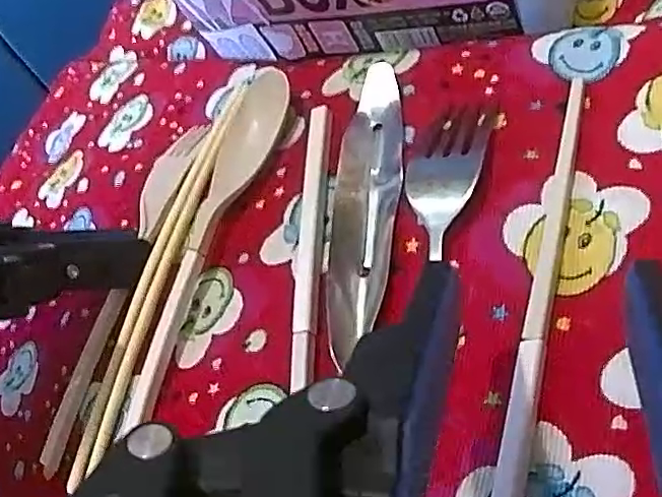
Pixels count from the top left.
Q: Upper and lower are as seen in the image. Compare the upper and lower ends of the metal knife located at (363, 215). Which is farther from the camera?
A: upper
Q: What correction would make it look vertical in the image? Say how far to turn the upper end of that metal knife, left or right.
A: turn it left by 8°
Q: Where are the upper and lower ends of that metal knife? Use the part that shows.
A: (387, 62) and (345, 369)
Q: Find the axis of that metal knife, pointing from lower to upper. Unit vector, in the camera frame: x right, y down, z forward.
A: [0.15, -0.86, 0.48]
